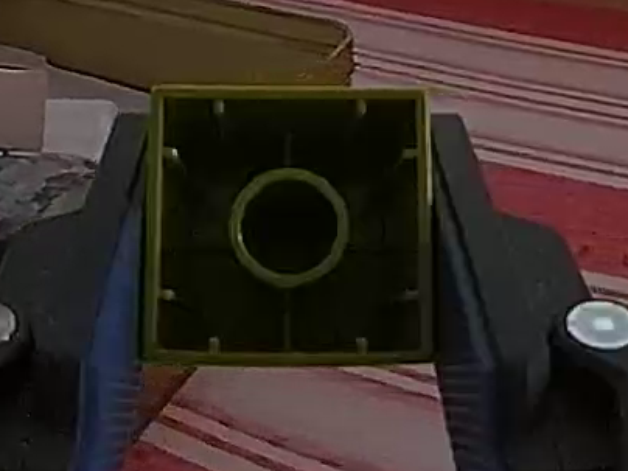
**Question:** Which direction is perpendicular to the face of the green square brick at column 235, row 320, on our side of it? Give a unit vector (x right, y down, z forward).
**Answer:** (-0.07, 0.00, -1.00)

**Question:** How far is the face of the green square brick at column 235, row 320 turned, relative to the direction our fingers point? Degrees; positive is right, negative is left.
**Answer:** -8

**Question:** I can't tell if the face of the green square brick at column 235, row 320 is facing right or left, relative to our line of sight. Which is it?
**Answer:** left

